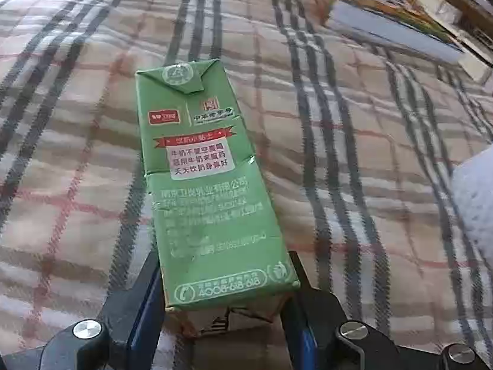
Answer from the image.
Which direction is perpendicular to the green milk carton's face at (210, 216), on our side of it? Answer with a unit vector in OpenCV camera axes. x=0.03, y=-0.55, z=-0.83
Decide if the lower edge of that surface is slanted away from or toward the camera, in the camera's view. toward
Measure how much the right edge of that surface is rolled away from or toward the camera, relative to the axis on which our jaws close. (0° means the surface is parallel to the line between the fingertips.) toward by 2°
